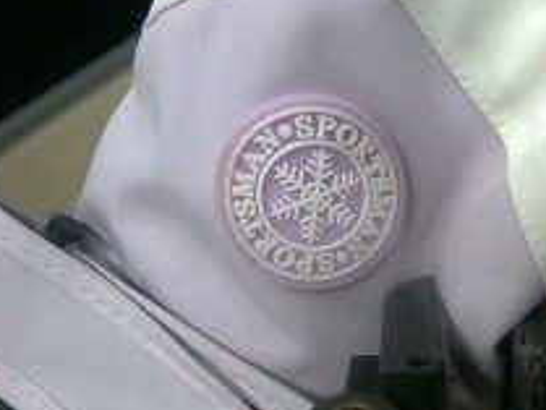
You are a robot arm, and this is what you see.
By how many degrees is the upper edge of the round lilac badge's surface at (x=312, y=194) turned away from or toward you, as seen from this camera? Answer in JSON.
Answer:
{"direction": "away", "degrees": 7}
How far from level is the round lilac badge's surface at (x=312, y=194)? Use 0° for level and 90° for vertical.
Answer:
42°
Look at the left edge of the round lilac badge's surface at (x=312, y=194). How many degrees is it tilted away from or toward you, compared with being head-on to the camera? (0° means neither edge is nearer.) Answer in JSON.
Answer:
{"direction": "away", "degrees": 4}
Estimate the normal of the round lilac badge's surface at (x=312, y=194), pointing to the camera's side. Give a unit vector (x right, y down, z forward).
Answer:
x=-0.13, y=-0.10, z=-0.99
